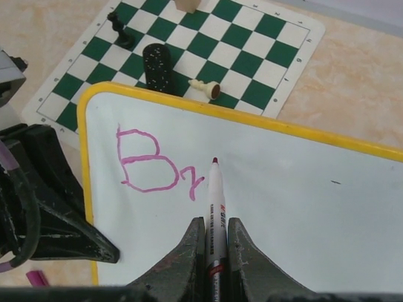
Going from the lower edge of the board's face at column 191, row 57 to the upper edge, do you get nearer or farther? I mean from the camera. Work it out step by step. Normal (right, down, forward): (-0.17, -0.37, -0.91)
Result: farther
